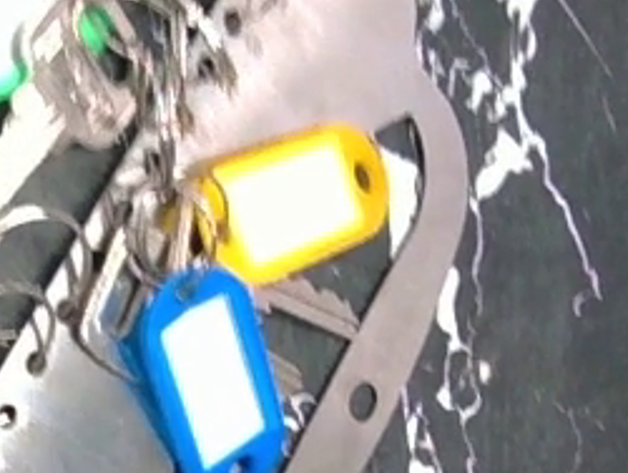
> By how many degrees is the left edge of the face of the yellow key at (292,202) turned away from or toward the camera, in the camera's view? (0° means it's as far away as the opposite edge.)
43 deg toward the camera
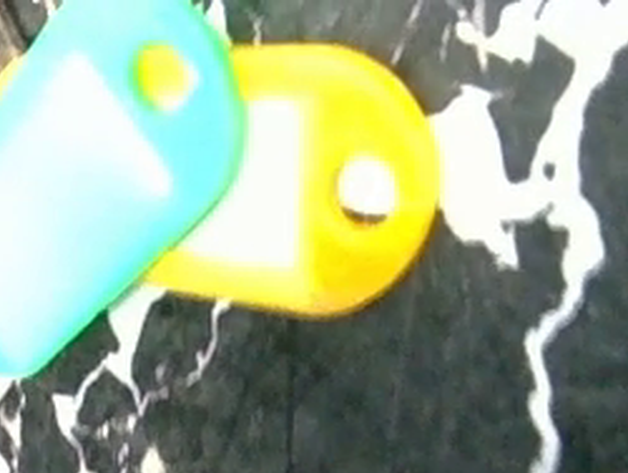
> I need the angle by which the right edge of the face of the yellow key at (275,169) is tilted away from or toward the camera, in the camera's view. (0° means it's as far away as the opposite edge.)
26 deg toward the camera
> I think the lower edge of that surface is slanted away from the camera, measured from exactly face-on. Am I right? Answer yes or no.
yes
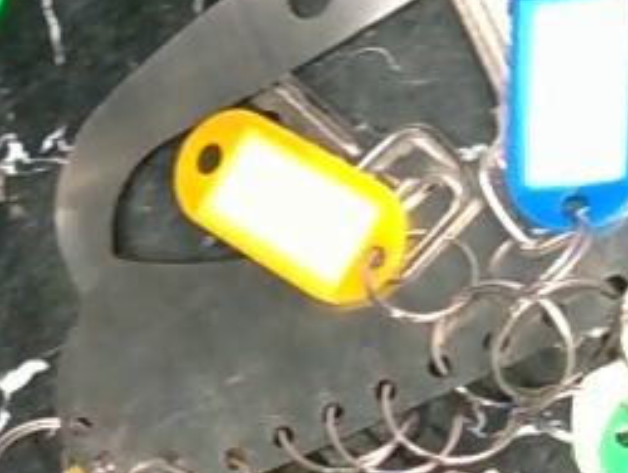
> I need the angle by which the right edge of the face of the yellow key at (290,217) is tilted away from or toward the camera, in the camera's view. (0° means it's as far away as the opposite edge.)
23 deg toward the camera
